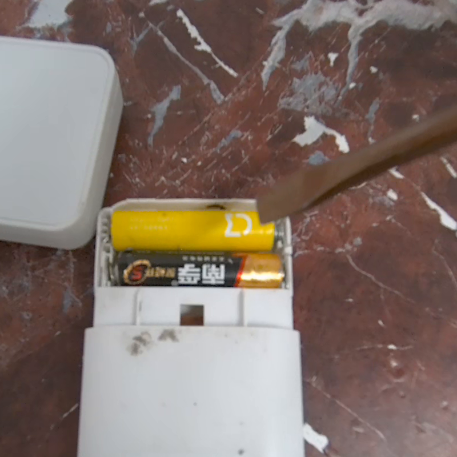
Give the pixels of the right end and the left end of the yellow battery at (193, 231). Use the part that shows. (275, 230) and (111, 232)
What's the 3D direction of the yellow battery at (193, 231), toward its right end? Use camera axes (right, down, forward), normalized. x=1.00, y=0.00, z=0.04
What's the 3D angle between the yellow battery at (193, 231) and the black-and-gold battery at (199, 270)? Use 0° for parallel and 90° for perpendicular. 2 degrees
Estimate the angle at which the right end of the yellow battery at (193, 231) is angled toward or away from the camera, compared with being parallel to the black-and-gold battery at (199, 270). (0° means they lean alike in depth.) toward the camera by 1 degree
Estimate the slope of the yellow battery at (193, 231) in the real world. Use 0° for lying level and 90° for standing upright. 2 degrees
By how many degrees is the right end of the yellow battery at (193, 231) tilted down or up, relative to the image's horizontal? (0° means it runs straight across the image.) up by 1 degree
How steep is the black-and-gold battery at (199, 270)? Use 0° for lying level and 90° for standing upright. 1 degree
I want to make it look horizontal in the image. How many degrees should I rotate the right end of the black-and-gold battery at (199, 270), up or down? turn it up by 1 degree
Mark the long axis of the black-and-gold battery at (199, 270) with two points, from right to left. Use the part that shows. (285, 271) and (114, 269)
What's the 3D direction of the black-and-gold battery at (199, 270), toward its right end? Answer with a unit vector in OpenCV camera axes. x=1.00, y=0.02, z=0.06
